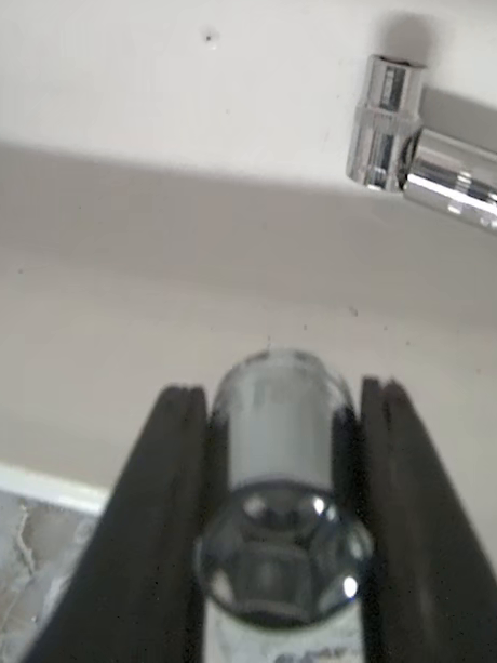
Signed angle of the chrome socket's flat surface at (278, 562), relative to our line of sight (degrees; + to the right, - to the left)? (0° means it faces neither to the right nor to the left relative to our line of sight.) -2
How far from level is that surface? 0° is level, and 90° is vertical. 17°
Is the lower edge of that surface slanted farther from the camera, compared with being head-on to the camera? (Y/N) Y
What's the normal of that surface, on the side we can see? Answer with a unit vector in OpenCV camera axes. (-0.06, 0.25, -0.97)
